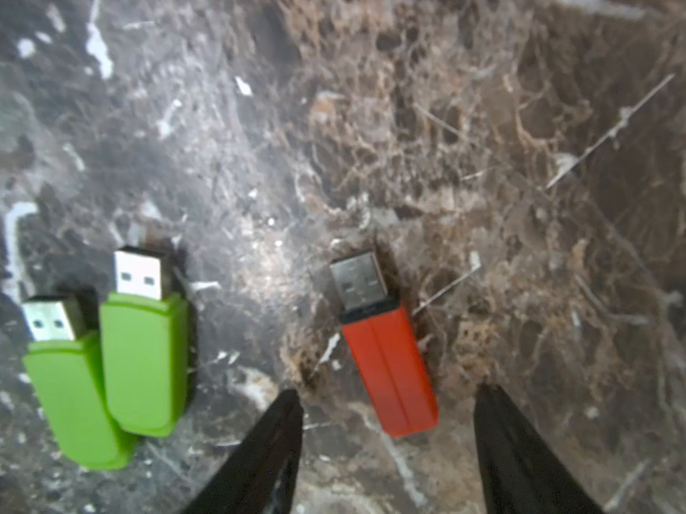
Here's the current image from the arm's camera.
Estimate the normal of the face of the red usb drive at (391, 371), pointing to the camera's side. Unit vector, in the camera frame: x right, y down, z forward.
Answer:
x=-0.14, y=0.39, z=-0.91
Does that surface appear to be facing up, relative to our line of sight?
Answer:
No
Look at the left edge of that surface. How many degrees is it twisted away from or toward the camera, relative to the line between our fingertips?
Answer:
0°
